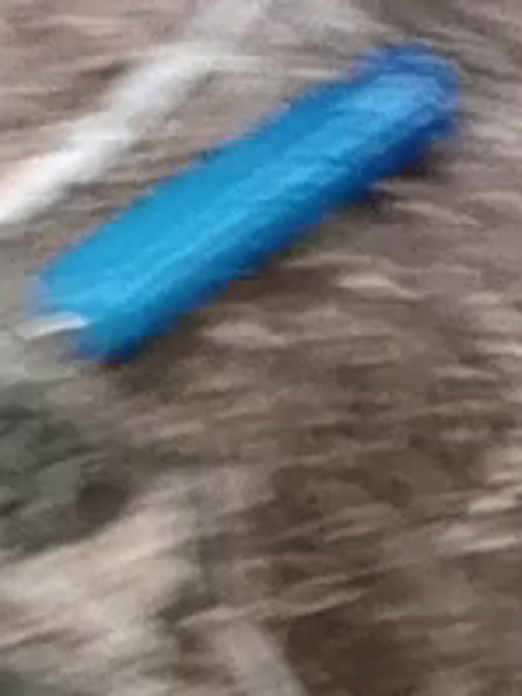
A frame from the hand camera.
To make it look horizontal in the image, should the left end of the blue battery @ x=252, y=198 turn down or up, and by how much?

turn it 33 degrees up

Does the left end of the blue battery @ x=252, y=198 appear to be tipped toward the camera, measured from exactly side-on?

yes

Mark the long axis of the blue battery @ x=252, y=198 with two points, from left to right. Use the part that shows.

x=54, y=332 and x=457, y=75

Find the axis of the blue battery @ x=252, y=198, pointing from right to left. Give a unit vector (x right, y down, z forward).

(-0.80, 0.56, -0.19)

